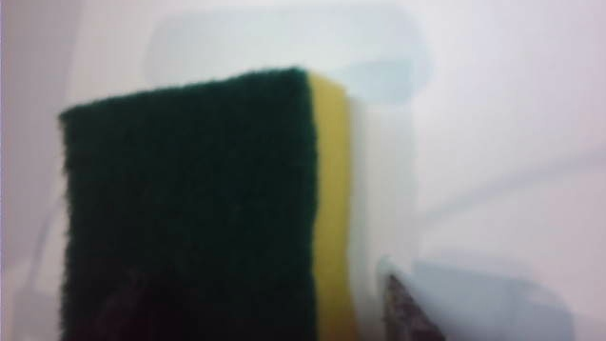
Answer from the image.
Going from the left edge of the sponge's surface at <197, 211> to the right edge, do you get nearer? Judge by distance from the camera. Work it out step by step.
Normal (right, down, forward): [-0.37, -0.06, -0.93]
Result: yes
